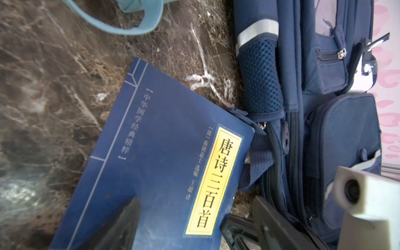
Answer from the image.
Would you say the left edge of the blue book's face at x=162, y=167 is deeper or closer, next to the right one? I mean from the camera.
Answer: Closer.
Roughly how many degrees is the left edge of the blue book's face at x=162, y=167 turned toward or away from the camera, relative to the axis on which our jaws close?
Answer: Toward the camera by 28 degrees.
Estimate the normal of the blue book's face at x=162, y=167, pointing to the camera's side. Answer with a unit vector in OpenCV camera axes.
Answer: [0.51, 0.01, -0.86]
